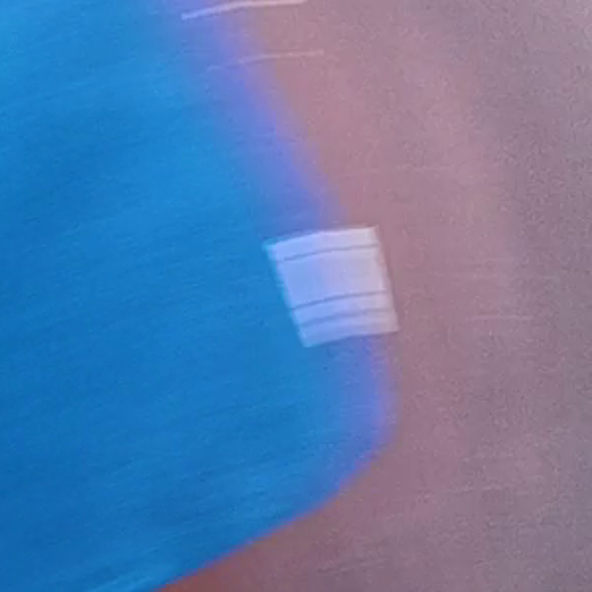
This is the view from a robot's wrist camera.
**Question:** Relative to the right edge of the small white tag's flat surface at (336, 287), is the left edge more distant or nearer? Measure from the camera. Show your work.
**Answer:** Normal (right, down, forward): x=0.39, y=0.14, z=-0.91
Result: Nearer

